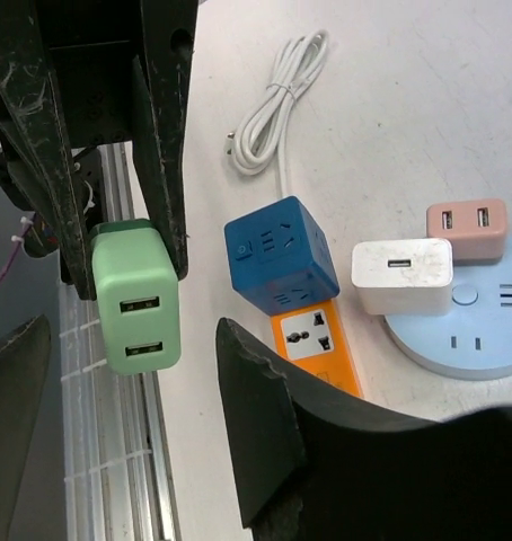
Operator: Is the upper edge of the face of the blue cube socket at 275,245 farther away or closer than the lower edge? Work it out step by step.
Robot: Normal (right, down, forward): x=-0.41, y=-0.38, z=-0.83
Result: Farther away.
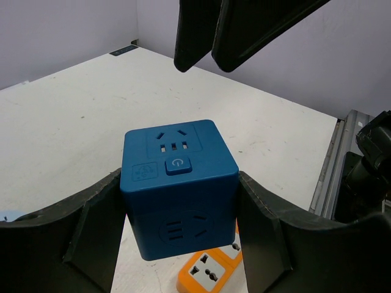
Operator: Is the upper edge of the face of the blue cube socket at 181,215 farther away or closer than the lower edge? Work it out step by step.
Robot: Normal (right, down, forward): x=0.18, y=0.51, z=-0.84
Result: Closer.
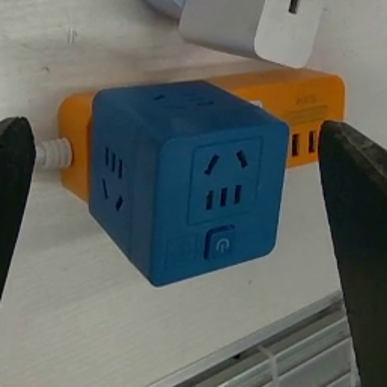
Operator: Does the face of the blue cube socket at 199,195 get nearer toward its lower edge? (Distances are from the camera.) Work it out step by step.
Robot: Normal (right, down, forward): x=0.51, y=0.40, z=-0.76
Result: No.
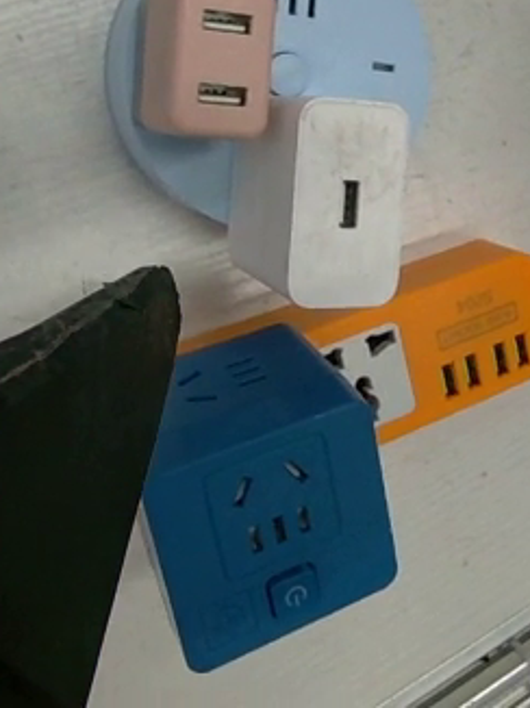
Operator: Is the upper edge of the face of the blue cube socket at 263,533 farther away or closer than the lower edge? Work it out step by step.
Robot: Normal (right, down, forward): x=0.29, y=0.35, z=-0.89
Result: Closer.
